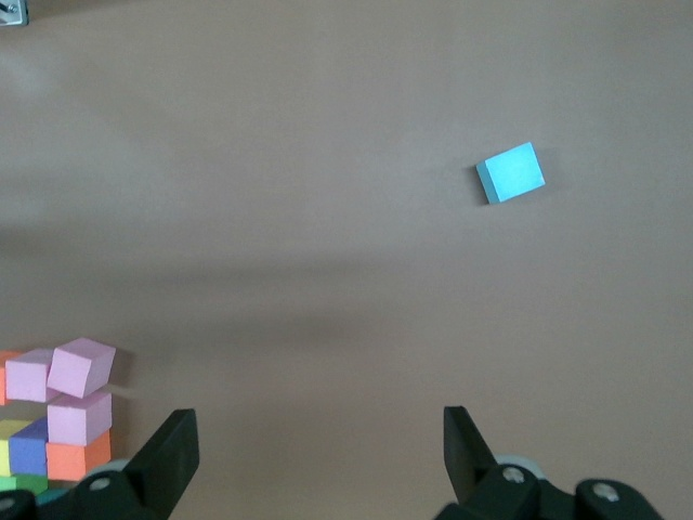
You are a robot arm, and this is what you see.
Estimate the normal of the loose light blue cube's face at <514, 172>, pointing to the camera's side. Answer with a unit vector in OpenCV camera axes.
(-0.11, 0.07, -0.99)

